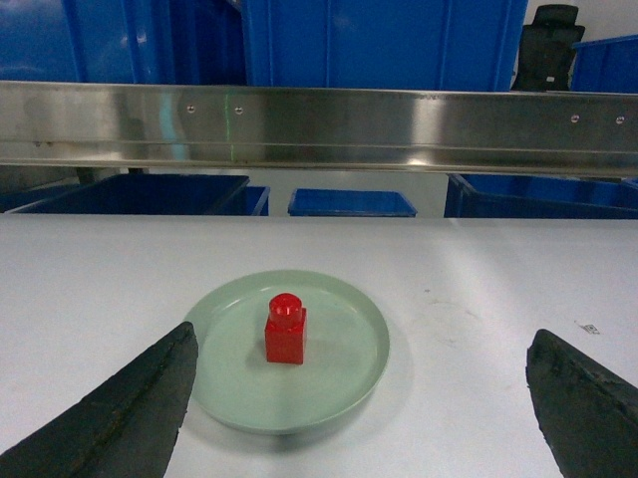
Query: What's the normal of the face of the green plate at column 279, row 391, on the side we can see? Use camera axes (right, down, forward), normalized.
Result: [0.03, -0.86, -0.52]
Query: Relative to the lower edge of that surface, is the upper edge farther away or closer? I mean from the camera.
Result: Farther away
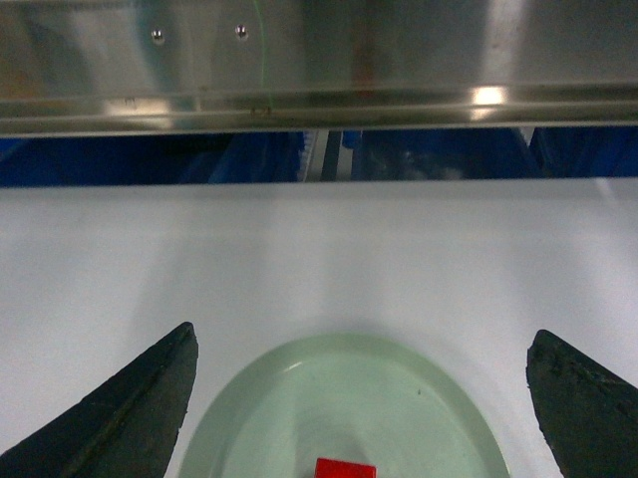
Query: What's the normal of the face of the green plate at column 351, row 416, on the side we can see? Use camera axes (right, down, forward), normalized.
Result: [-0.09, -0.60, -0.79]
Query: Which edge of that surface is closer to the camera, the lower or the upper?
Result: Lower
